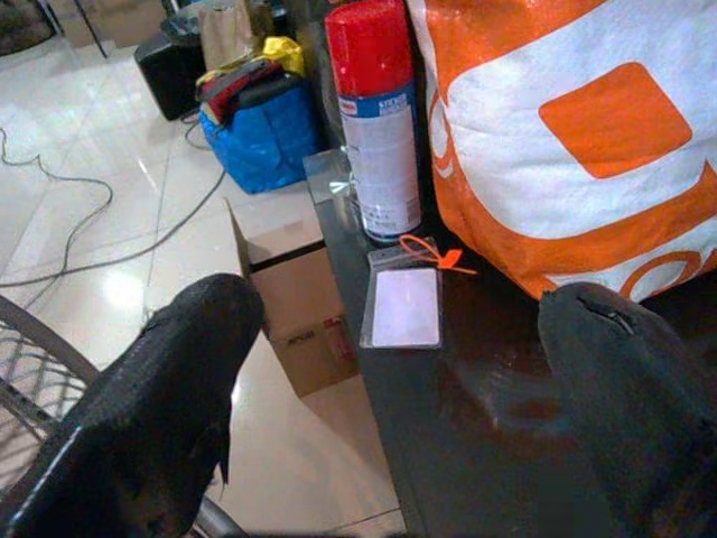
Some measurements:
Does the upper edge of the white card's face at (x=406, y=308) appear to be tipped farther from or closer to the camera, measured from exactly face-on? farther
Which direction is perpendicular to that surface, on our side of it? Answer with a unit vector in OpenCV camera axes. x=-0.17, y=-0.69, z=-0.70
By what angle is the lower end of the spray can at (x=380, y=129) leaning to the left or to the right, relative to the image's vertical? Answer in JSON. {"direction": "right", "degrees": 6}
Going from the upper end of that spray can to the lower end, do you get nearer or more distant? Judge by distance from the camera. more distant
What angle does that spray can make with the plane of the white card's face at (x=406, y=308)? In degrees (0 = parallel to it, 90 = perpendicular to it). 86°
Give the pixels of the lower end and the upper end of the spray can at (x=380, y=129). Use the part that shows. (x=392, y=241) and (x=366, y=0)
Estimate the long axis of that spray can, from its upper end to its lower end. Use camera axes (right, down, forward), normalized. x=0.13, y=0.74, z=0.66
